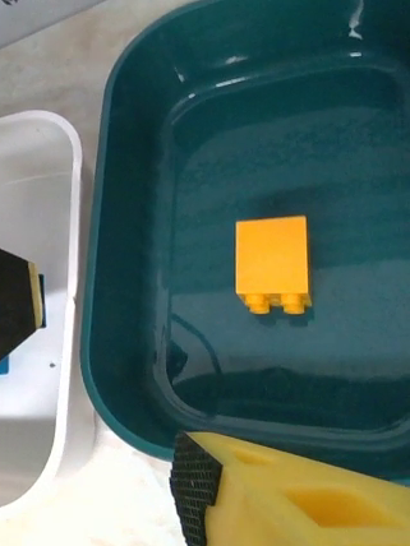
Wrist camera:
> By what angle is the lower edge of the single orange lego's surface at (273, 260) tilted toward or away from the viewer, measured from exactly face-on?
17 deg toward the viewer
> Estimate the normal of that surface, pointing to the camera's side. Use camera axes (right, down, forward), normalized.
x=-0.23, y=-0.27, z=-0.94
